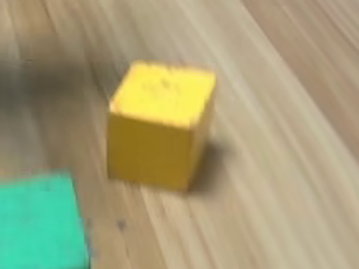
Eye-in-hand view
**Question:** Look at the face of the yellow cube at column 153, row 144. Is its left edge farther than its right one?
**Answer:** Yes.

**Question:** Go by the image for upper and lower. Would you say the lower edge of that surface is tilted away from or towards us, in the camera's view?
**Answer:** Away.

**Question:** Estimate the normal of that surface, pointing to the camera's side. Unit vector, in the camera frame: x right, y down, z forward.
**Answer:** (-0.25, 0.56, -0.79)

